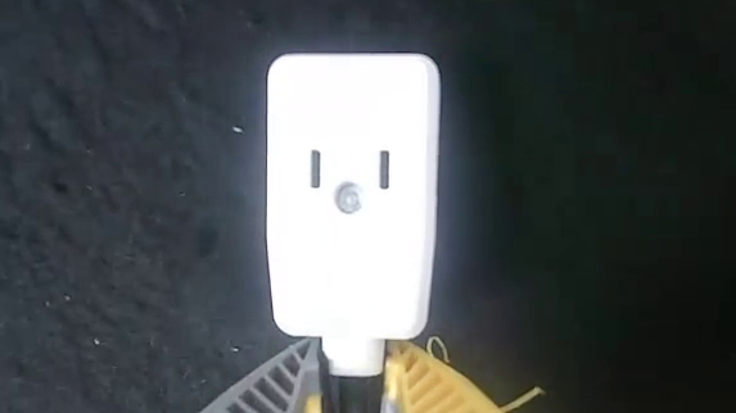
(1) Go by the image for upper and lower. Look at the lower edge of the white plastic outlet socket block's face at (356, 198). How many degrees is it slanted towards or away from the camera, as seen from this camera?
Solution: away by 3 deg
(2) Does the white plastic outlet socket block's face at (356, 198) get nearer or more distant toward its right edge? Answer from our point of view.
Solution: nearer
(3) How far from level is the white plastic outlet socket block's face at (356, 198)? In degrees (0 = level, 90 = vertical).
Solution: 6 deg
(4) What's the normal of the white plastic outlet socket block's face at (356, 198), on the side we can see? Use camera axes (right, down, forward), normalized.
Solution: x=-0.12, y=0.07, z=-0.99
